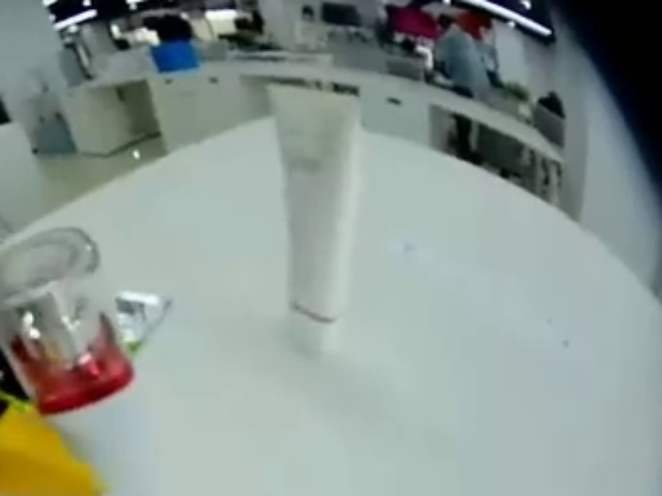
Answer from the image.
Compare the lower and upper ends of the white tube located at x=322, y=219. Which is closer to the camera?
the upper end
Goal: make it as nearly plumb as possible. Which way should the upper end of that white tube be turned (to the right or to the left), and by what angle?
turn it 1 degree to the right
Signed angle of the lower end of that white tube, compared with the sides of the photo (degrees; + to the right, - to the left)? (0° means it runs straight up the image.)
0
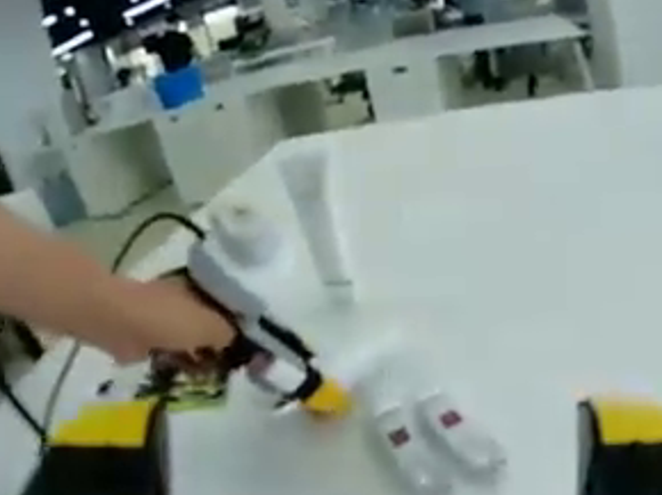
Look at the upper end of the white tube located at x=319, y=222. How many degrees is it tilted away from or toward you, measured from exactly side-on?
21 degrees toward me
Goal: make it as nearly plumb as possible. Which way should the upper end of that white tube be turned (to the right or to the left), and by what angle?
turn it 2 degrees to the left
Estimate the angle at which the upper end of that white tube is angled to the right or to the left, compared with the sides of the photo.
15 degrees to the left
